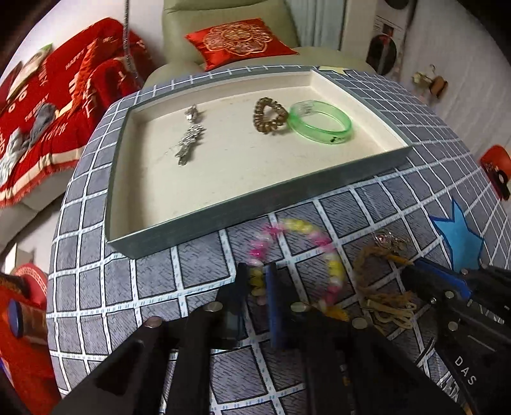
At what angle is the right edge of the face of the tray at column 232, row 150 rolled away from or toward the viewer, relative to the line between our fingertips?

toward by 1°

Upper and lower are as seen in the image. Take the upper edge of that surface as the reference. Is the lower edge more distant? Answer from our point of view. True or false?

false

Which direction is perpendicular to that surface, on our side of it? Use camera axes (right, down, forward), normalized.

(-0.02, -0.54, -0.84)

